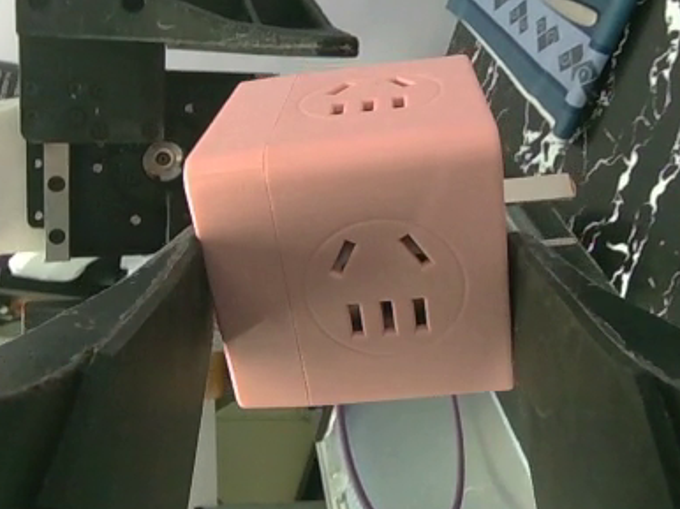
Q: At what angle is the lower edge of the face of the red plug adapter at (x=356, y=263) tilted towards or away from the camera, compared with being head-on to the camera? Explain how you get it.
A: Normal (right, down, forward): x=-0.07, y=0.47, z=-0.88
Result: Away by 29°.
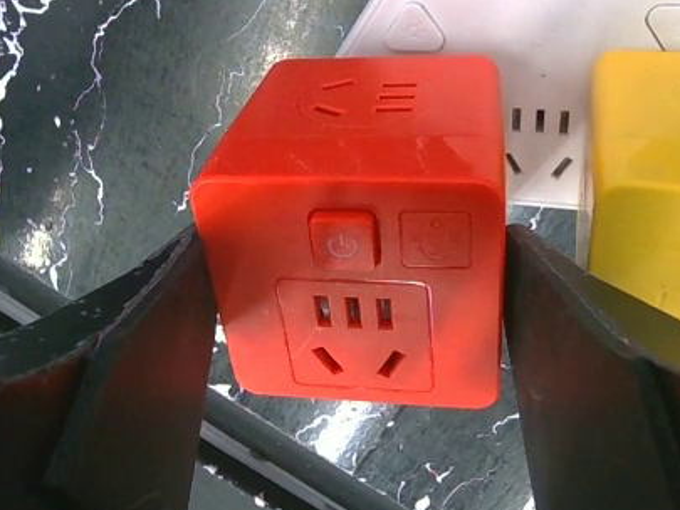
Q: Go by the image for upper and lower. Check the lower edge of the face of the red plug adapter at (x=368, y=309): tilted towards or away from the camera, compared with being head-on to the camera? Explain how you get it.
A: Normal (right, down, forward): x=-0.18, y=0.56, z=-0.81
Result: Away.
